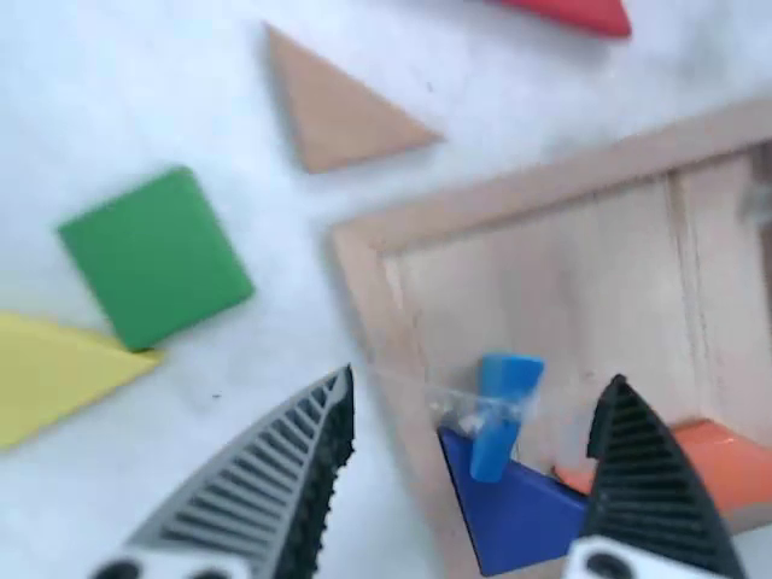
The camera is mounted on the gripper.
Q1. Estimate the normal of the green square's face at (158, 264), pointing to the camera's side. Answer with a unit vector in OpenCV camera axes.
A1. (-0.01, 0.23, -0.97)

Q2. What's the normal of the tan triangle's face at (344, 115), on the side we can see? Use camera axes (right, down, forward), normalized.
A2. (0.06, 0.15, -0.99)

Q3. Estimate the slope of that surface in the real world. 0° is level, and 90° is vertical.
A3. 6 degrees

